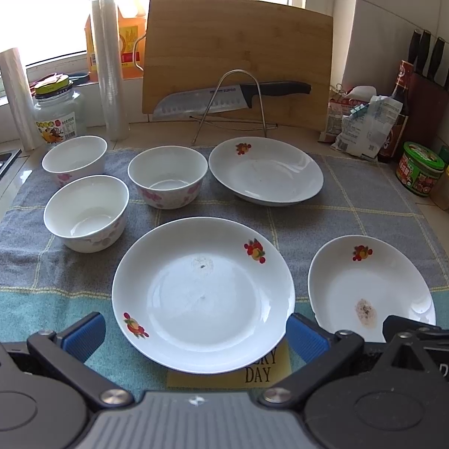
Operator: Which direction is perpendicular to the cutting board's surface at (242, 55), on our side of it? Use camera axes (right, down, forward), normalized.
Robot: [0.01, 0.40, -0.92]
